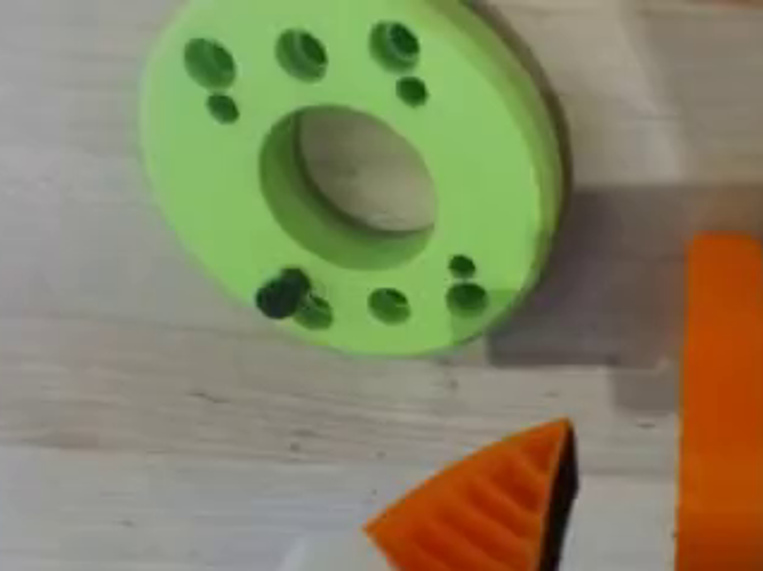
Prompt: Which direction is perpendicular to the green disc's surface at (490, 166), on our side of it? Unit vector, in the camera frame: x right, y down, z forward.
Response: (-0.30, 0.47, -0.83)

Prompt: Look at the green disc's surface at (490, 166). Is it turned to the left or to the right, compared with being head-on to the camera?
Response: To the left

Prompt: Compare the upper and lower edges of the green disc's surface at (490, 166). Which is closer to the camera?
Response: The upper edge

